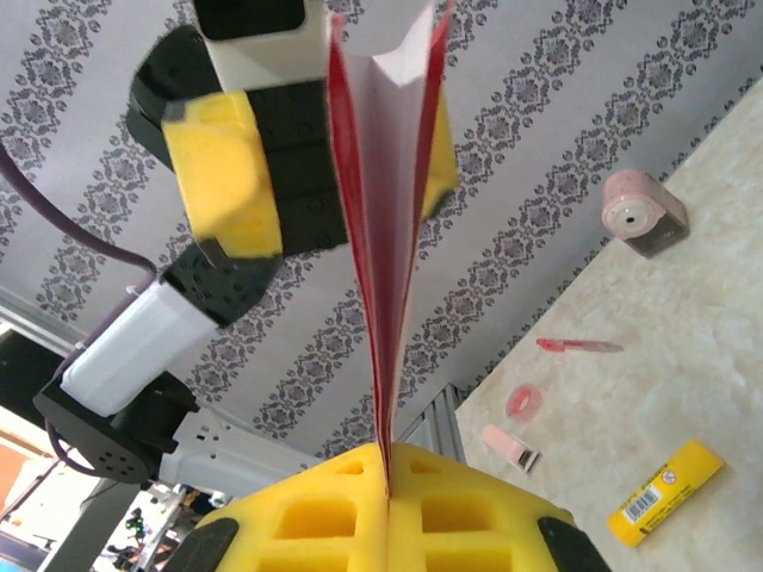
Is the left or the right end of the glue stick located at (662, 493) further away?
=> the left end
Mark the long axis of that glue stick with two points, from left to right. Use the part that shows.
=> (616, 536) and (709, 450)
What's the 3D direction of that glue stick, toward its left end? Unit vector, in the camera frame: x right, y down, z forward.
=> [-0.59, 0.77, 0.23]
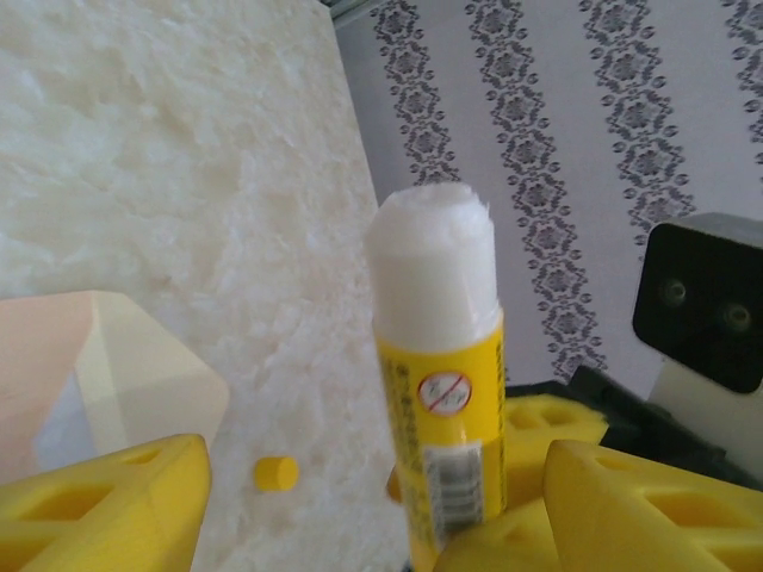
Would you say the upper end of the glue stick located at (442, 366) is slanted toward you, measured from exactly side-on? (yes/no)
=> yes
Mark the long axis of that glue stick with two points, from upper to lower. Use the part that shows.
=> (425, 185) and (460, 571)
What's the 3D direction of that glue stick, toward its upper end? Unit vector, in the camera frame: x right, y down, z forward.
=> [-0.13, -0.89, -0.43]
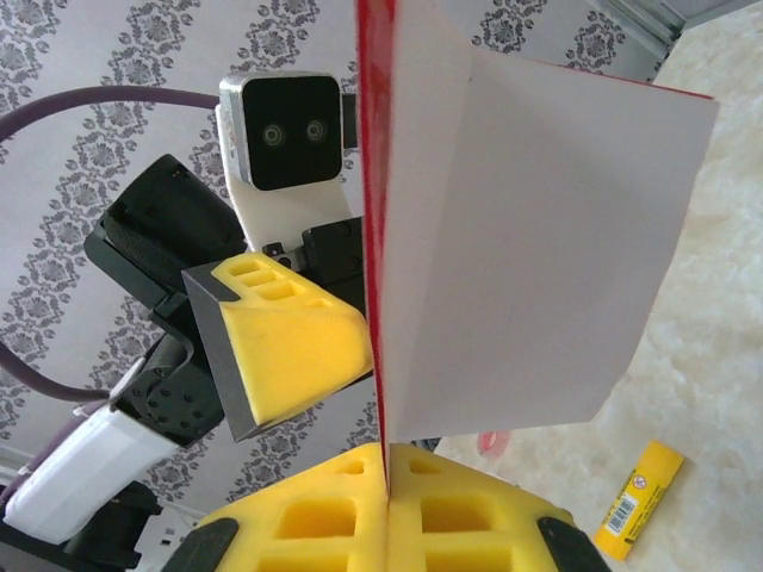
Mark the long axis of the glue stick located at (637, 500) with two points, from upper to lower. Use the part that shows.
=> (667, 447) and (606, 553)
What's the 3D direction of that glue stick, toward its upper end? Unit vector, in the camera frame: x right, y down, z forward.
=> [0.47, -0.88, -0.04]
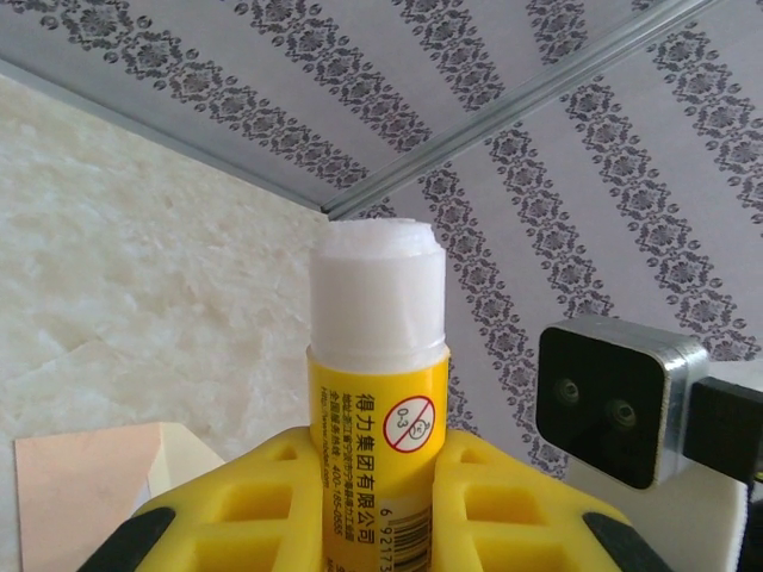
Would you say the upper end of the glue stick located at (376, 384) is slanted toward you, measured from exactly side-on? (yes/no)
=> yes
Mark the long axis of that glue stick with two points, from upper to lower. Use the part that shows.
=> (377, 219) and (375, 571)
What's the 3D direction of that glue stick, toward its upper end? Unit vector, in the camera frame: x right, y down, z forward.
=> [0.01, -0.99, -0.14]
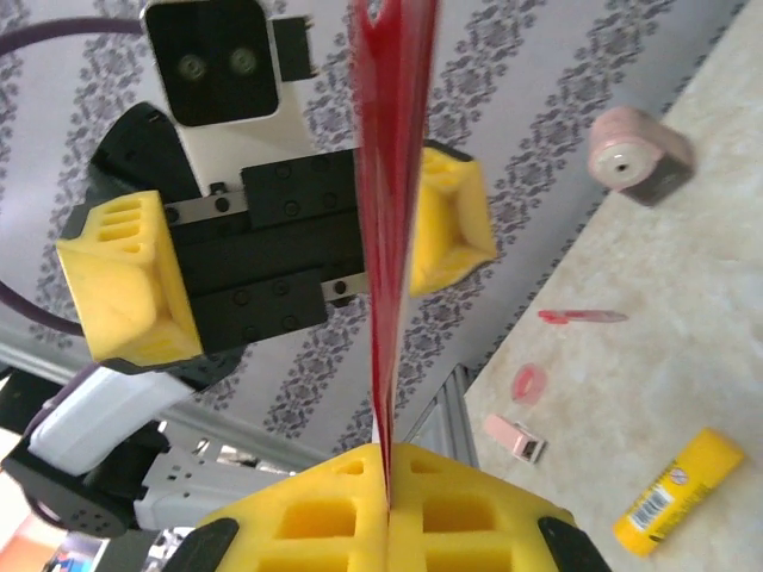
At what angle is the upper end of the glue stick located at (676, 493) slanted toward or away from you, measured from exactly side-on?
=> toward me by 17°
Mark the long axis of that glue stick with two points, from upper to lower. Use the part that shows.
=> (728, 439) and (624, 546)
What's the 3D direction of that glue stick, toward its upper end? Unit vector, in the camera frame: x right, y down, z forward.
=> [0.47, -0.83, -0.30]
